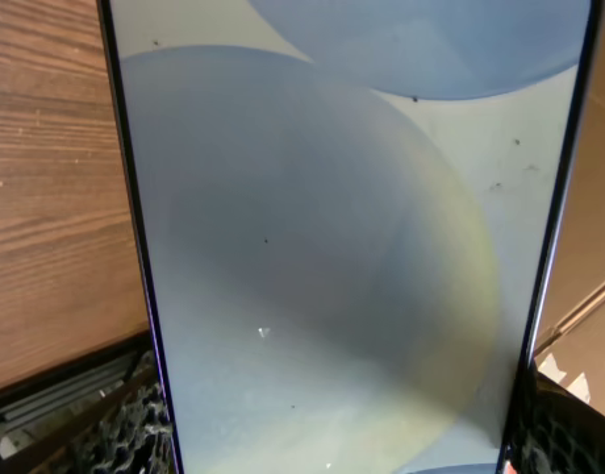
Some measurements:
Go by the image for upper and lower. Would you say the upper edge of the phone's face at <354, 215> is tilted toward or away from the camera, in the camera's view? Toward.
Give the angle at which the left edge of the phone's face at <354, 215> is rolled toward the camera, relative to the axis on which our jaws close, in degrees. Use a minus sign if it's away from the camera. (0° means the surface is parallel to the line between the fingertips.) 0
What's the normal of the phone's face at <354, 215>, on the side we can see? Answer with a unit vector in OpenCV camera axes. [-0.10, 0.36, -0.93]
